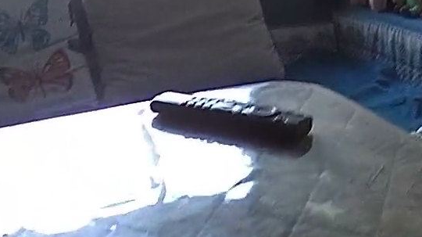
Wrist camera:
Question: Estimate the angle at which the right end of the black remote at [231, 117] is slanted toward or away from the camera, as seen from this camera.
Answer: 29 deg toward

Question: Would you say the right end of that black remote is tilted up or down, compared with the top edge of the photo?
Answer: Down

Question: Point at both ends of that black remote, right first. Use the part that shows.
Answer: [311, 132] and [150, 105]

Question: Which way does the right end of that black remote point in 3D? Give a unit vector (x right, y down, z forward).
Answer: x=0.85, y=0.13, z=-0.50

